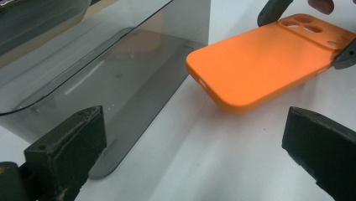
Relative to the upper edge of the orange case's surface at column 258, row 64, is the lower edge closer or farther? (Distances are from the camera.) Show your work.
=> Normal (right, down, forward): x=-0.08, y=-0.64, z=-0.77
Result: closer
